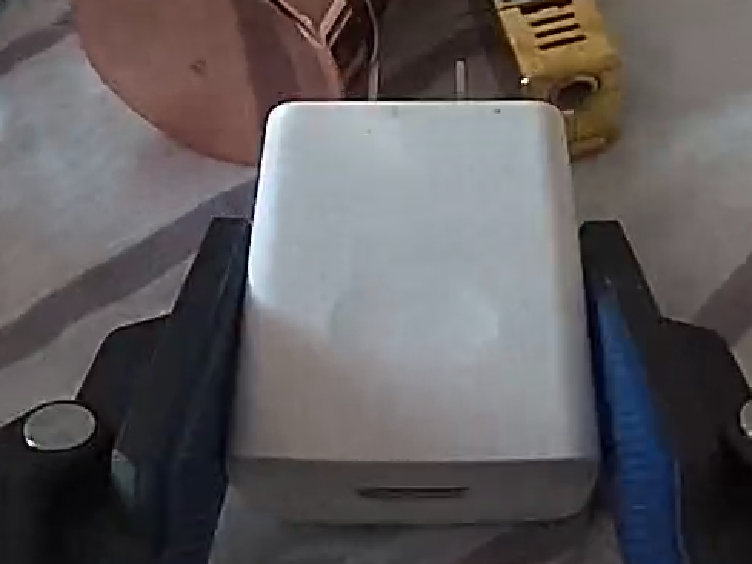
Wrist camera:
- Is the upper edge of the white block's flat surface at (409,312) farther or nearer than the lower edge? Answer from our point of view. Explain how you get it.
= Normal (right, down, forward): (-0.11, -0.49, -0.86)
Result: farther
